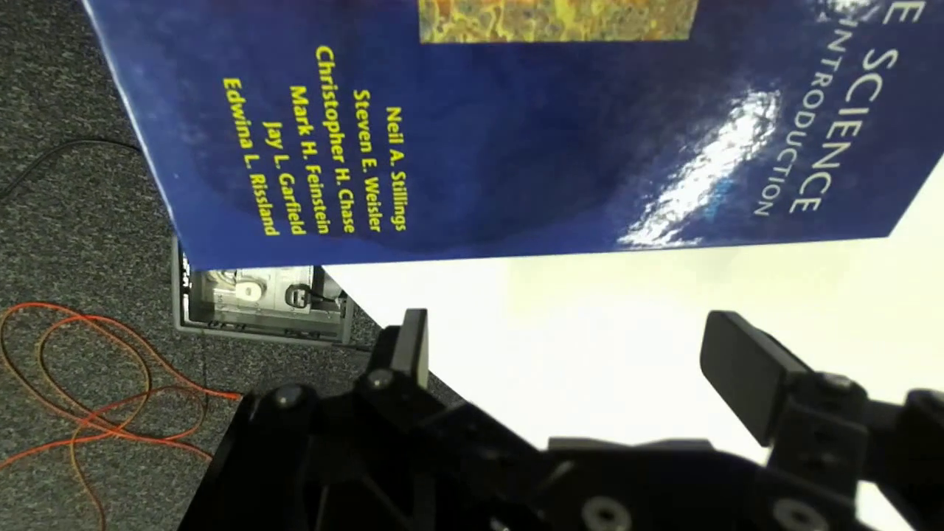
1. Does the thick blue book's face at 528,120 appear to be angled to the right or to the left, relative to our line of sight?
to the right
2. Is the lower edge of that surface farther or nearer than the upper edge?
farther
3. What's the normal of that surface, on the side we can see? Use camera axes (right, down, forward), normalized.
(0.10, 0.60, -0.79)
